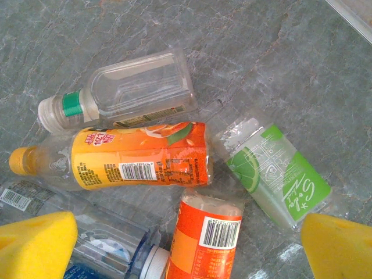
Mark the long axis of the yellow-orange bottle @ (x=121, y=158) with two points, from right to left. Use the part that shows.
(x=210, y=152) and (x=9, y=165)
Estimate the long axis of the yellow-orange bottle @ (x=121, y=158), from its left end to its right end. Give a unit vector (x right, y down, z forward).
[0.99, -0.07, -0.14]
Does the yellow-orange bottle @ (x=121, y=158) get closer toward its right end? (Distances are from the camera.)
Yes
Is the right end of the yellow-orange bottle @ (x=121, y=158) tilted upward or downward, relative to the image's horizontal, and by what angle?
4° up
